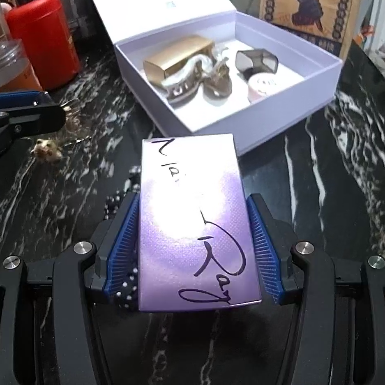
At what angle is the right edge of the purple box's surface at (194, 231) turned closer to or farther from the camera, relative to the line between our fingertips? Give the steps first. Normal (right, down, forward): x=-0.01, y=-0.44, z=-0.90
Line between the fingertips: x=1.00, y=0.00, z=0.00
Result: 1 deg closer
